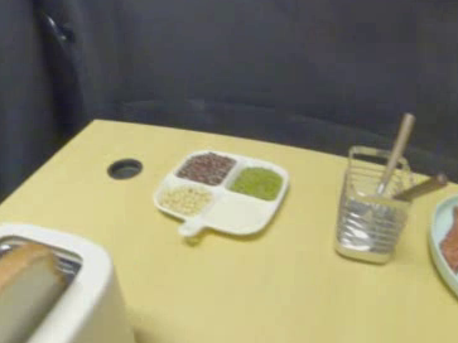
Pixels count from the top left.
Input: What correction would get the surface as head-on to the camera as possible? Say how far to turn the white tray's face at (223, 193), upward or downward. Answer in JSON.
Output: {"turn": "down", "degrees": 47}
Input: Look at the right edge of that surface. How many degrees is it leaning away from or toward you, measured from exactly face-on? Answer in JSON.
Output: {"direction": "none", "degrees": 0}
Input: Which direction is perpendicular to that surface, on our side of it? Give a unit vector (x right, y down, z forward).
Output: [0.00, -0.77, -0.64]
